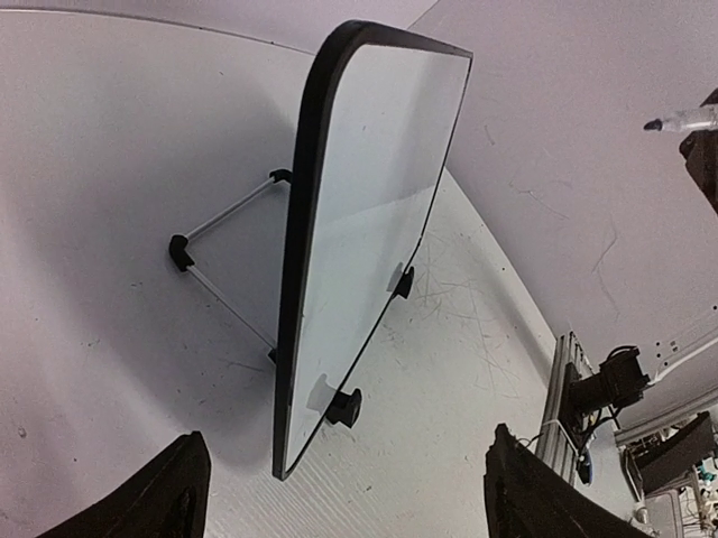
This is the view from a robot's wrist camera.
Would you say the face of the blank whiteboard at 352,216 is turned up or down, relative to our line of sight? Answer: down
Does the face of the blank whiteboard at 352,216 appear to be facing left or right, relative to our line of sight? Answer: right
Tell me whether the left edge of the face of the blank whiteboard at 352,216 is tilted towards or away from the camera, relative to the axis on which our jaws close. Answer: towards
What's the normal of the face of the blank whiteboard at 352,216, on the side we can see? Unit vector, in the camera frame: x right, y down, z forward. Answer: [0.91, 0.35, -0.20]
